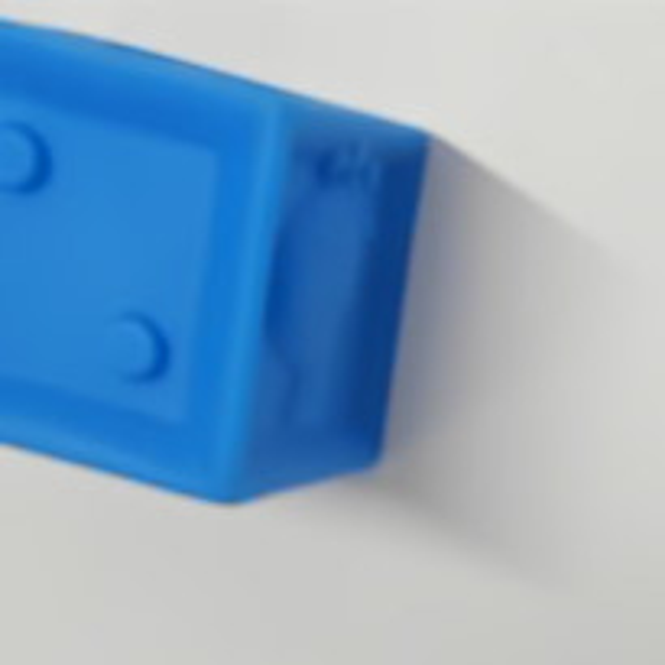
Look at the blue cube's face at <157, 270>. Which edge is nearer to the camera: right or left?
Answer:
Right.
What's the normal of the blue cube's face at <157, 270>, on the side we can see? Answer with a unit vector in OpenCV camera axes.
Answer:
(-0.44, 0.01, -0.90)
